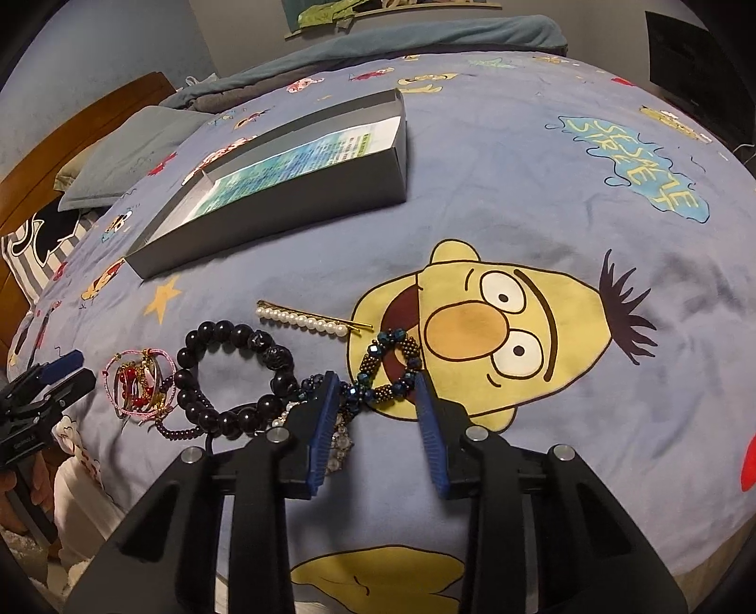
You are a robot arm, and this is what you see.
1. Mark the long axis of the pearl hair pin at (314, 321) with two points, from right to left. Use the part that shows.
(372, 333) and (255, 309)
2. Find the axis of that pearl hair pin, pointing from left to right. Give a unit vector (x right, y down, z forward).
x=0.95, y=0.16, z=-0.25
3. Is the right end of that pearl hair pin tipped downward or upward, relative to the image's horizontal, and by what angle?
Down by 11 degrees.
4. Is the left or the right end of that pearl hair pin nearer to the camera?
Right.
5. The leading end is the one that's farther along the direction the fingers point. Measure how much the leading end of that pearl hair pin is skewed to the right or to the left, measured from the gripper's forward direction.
Left by 73 degrees.
